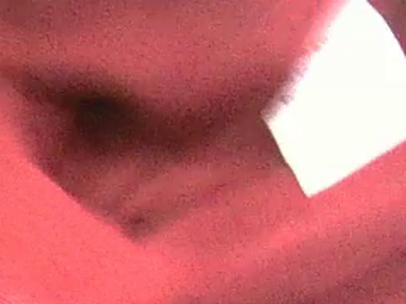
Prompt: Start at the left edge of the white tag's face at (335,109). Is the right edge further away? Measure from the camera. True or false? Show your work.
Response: Normal (right, down, forward): x=0.14, y=-0.14, z=-0.98
Result: True.

